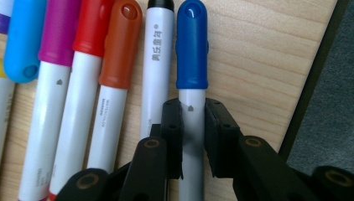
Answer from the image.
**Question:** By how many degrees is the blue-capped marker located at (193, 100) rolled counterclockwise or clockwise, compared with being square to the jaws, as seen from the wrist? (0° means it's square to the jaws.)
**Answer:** counterclockwise by 1°

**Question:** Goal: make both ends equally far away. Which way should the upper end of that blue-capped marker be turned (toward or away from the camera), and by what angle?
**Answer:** turn it away from the camera by 7°

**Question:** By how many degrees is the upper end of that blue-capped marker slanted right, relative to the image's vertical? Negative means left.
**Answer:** 0

